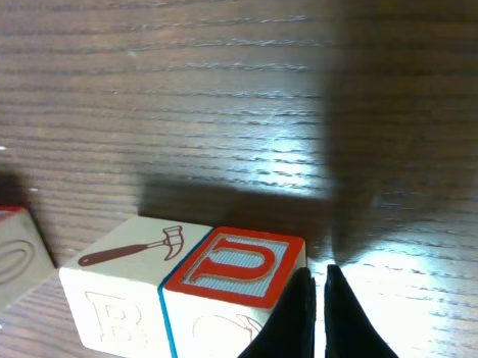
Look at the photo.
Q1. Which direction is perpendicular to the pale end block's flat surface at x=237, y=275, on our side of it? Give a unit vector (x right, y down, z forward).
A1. x=-0.14, y=-0.86, z=-0.50

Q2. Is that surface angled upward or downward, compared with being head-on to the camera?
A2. Up.

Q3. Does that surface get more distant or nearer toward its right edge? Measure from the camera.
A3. Nearer.

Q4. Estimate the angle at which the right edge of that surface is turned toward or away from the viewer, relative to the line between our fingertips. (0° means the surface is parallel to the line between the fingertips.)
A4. 2° toward.

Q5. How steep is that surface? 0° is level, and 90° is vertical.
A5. 83°.

